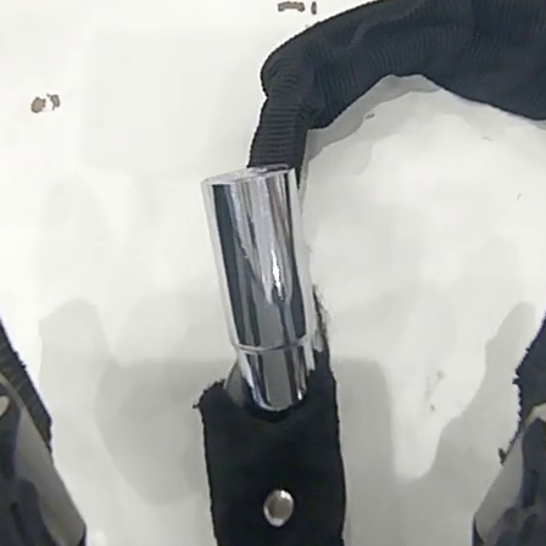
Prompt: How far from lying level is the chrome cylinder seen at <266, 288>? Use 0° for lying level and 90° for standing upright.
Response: 25 deg

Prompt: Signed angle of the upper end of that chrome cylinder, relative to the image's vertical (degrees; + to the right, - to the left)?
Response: -8

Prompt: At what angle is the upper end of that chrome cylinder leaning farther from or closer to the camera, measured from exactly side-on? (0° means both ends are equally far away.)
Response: Closer by 12 deg

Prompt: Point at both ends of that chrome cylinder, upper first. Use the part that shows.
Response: <250, 168> and <283, 410>

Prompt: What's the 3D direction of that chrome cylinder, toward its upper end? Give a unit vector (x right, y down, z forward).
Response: (-0.13, -0.98, -0.17)

